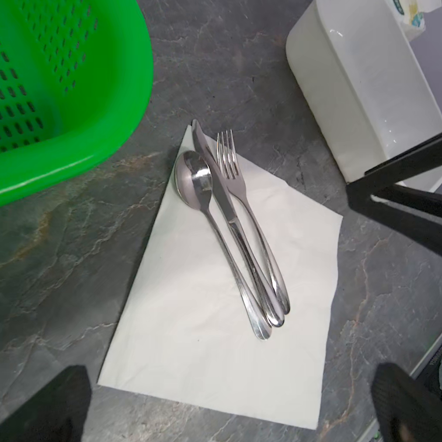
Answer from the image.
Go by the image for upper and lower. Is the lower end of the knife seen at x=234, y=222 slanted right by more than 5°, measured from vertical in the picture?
yep

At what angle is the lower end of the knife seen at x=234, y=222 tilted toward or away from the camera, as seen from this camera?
3° away

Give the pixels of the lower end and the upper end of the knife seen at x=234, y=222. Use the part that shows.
x=279, y=326 and x=191, y=120

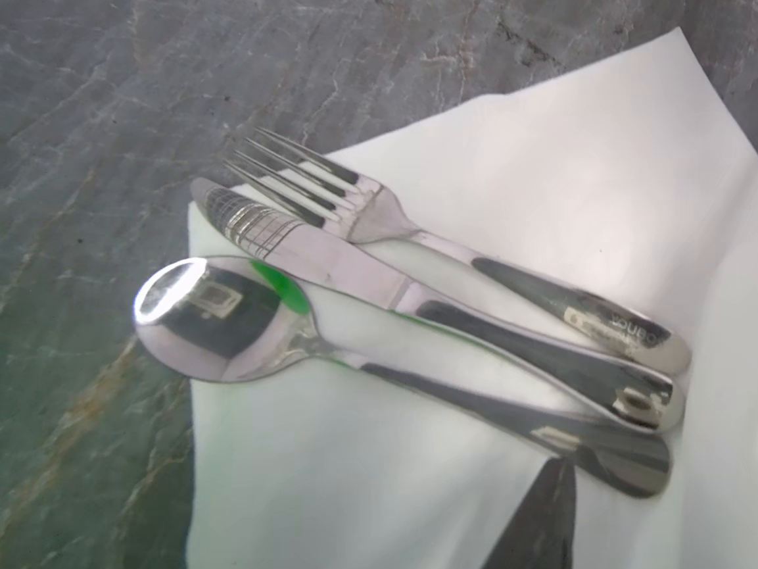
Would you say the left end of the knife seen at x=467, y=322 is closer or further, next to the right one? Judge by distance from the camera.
further

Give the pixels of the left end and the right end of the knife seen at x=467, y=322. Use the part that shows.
x=182, y=196 and x=681, y=416

